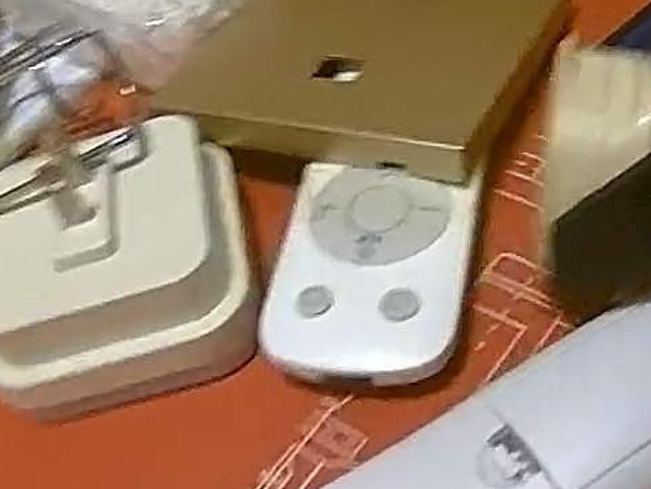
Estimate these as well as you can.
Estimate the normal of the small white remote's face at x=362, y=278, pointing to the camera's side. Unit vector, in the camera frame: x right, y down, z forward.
(-0.18, -0.63, -0.75)
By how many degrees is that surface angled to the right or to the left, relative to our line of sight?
to the left by 11°
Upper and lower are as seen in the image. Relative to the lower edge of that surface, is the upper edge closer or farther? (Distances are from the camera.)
farther
